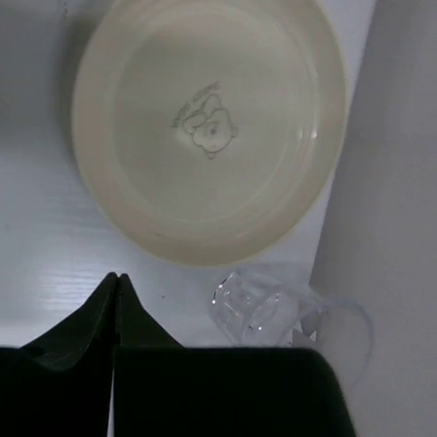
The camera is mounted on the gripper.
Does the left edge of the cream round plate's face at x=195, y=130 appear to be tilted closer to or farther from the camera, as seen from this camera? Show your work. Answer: Normal (right, down, forward): (0.46, 0.26, -0.85)
Result: closer to the camera
